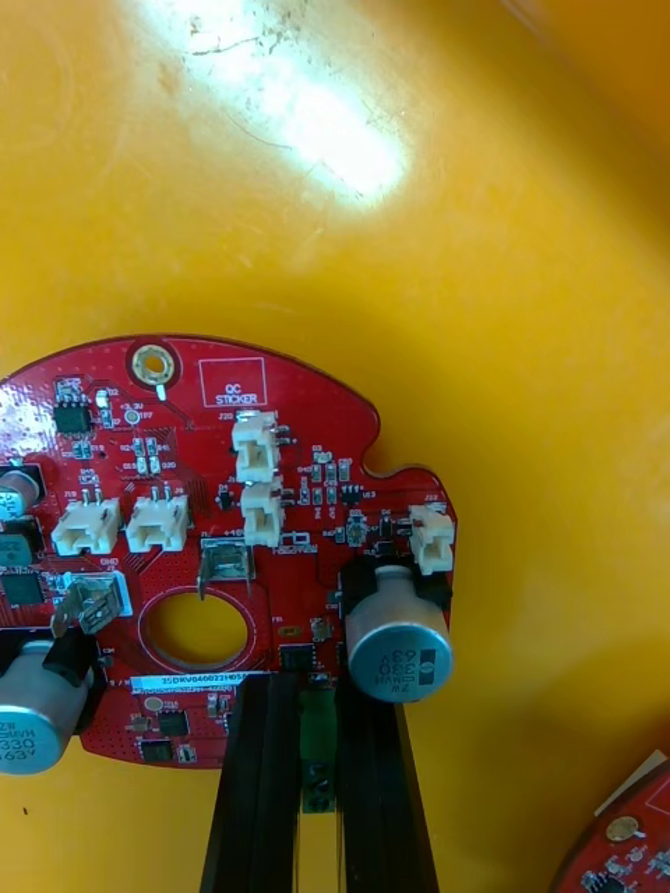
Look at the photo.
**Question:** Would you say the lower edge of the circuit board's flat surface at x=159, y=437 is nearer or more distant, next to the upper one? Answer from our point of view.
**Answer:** more distant

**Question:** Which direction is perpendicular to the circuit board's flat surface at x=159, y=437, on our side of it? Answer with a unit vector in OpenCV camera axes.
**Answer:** x=0.07, y=0.36, z=-0.93

